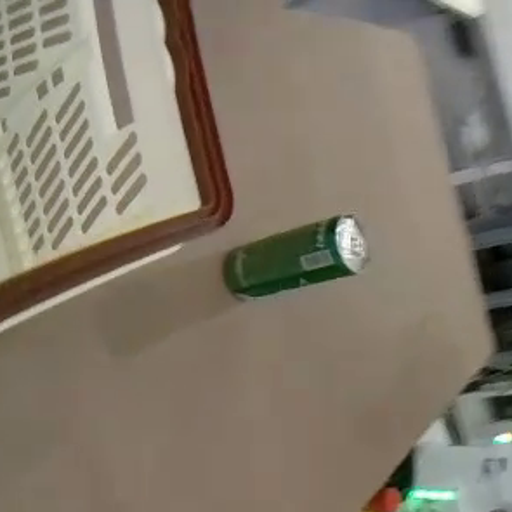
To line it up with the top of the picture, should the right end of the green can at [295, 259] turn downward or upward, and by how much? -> turn it down by 15 deg
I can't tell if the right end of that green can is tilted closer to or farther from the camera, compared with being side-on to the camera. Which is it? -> closer
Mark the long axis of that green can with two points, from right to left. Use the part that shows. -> [365, 241] and [225, 280]
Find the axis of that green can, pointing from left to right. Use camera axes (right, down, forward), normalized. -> x=0.75, y=-0.21, z=-0.63
